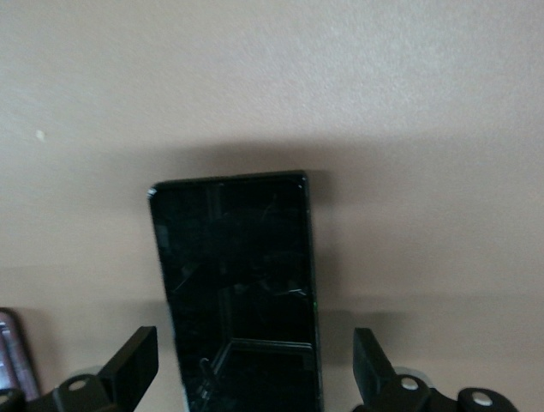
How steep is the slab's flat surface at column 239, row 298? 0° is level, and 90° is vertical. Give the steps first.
Normal (right, down, forward): (-0.15, 0.23, -0.96)
Up: (-0.12, 0.24, -0.96)
Result: 2 degrees
